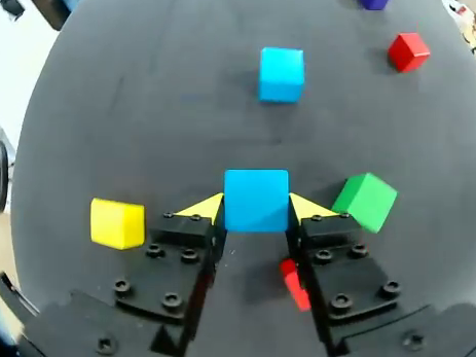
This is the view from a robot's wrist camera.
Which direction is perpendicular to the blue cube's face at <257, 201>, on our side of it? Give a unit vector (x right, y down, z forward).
(-0.06, -0.15, -0.99)
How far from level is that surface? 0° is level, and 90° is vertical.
3 degrees.
